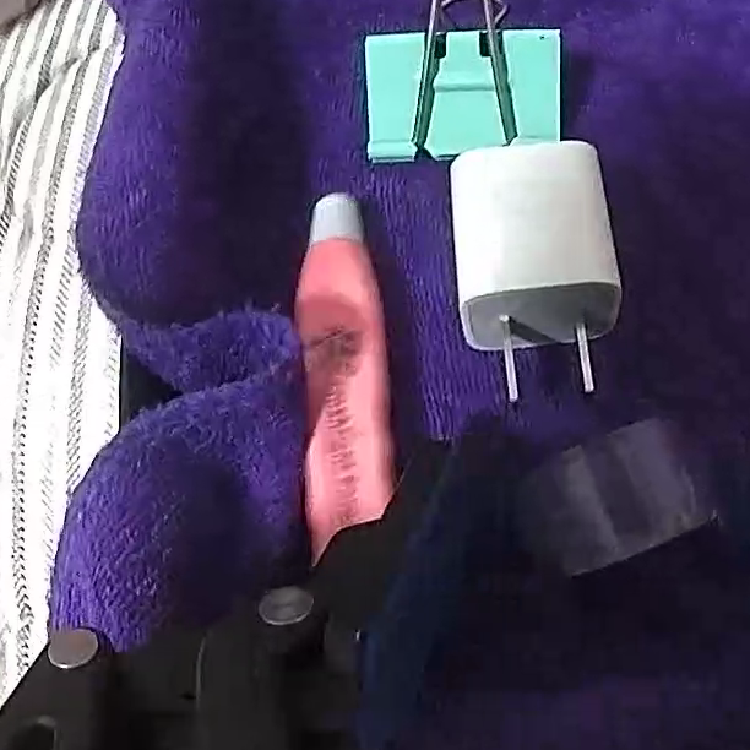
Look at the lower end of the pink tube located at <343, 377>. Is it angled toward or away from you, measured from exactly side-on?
Toward me.
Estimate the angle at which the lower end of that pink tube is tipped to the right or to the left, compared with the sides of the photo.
To the right by 4 degrees.
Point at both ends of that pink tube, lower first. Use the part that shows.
<360, 557> and <337, 195>
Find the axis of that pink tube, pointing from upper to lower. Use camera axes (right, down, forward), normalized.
[0.07, 0.92, -0.38]
